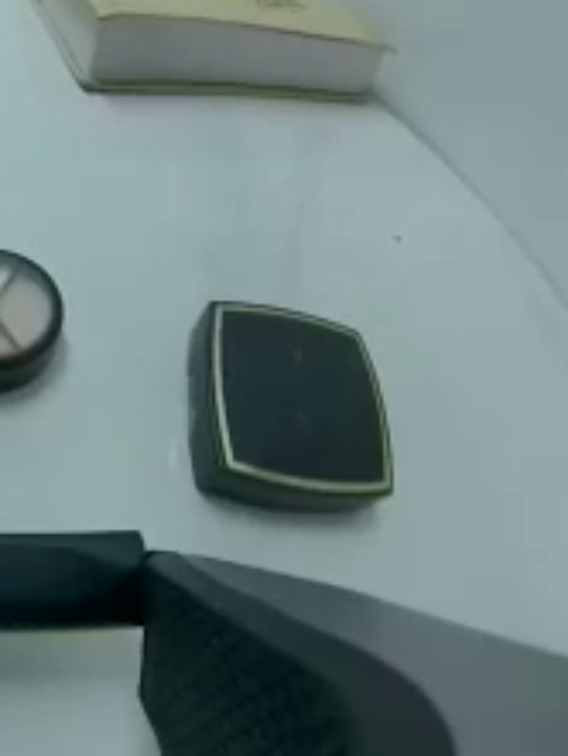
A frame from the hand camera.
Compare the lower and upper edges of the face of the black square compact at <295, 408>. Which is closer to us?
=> Lower.
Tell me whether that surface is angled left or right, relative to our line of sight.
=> Right.
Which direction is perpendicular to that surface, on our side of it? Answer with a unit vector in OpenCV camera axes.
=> (0.48, -0.47, -0.74)
